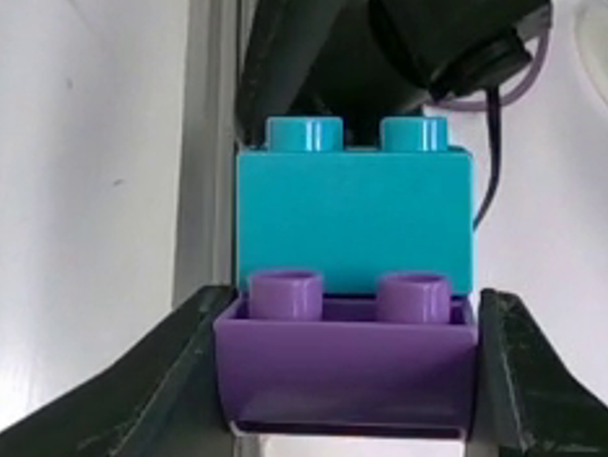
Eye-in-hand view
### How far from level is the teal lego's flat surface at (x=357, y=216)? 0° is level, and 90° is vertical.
57 degrees

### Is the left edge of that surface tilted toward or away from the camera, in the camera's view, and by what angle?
away from the camera by 3 degrees

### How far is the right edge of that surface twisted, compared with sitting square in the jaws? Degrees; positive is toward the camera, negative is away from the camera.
3

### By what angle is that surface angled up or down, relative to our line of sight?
down by 3 degrees

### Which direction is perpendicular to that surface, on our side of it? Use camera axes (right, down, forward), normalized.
x=-0.11, y=0.06, z=-0.99

